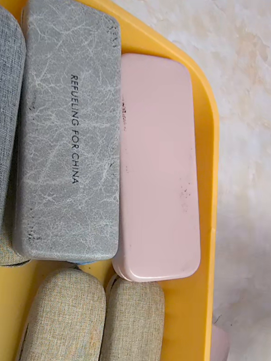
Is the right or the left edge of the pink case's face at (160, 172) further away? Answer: Right.
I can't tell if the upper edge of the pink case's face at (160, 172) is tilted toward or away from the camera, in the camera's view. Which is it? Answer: Away.
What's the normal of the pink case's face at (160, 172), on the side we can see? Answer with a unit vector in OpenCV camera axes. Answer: (0.50, -0.20, -0.84)
